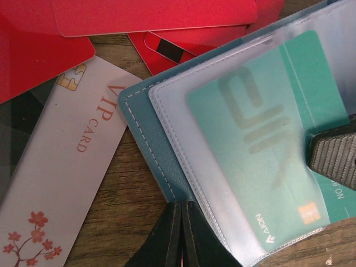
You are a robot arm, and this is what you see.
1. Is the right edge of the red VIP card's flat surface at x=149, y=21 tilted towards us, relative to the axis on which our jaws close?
Nope.
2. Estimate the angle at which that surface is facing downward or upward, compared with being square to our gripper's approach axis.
22 deg upward.
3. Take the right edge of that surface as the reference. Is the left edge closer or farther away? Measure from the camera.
Closer.
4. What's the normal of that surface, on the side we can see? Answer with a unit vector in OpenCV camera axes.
x=0.27, y=0.03, z=-0.96
